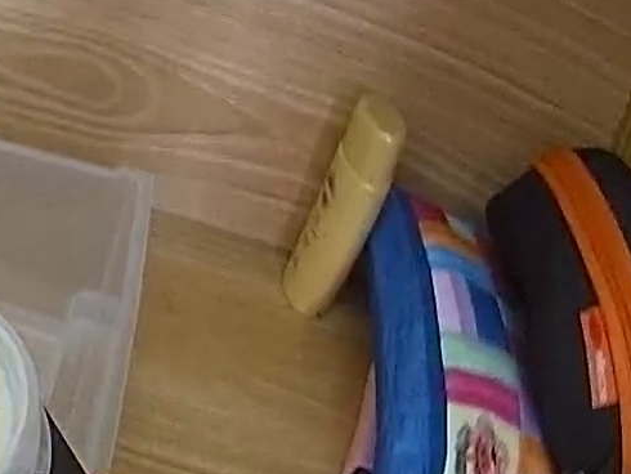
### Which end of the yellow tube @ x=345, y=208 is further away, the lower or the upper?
the lower end

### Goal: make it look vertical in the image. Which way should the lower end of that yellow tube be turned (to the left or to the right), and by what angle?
turn it to the right by 23 degrees

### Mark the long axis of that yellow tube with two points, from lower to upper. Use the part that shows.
x=297, y=313 and x=387, y=101

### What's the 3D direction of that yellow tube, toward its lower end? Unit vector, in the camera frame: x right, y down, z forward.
(-0.38, 0.79, 0.48)

